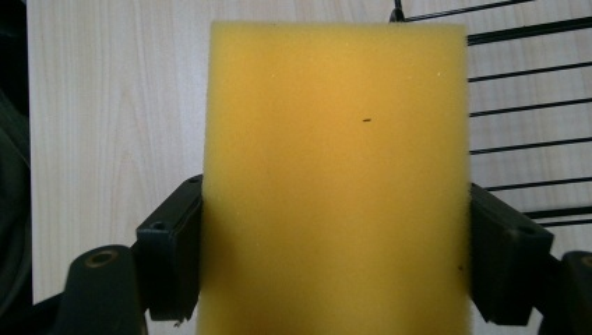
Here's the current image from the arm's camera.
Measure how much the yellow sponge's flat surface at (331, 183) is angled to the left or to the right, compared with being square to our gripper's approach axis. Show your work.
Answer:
Normal (right, down, forward): (-0.02, -0.01, -1.00)
Fingers: (-0.01, -0.31, 0.95)
Result: left by 2 deg
